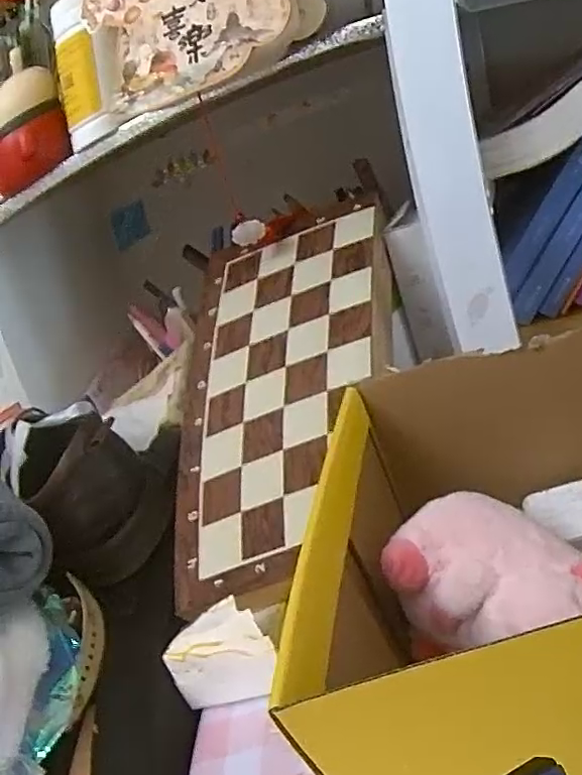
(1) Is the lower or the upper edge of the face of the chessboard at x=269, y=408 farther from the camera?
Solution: the upper edge
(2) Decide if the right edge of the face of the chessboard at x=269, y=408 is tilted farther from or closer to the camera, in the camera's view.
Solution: closer
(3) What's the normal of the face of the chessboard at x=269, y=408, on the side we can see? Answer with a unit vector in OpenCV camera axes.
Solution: [-0.46, -0.54, -0.70]
